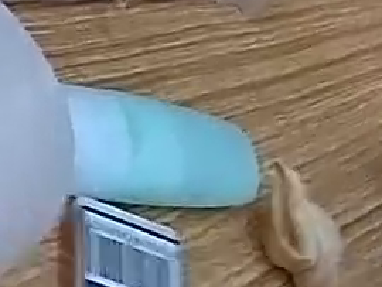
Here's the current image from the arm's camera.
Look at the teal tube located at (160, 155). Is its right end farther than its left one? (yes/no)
yes
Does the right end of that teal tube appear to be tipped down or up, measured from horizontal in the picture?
down
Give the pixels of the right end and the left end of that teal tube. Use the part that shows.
(266, 180) and (53, 130)
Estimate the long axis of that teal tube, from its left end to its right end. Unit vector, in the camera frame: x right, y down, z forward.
[0.70, 0.16, 0.69]
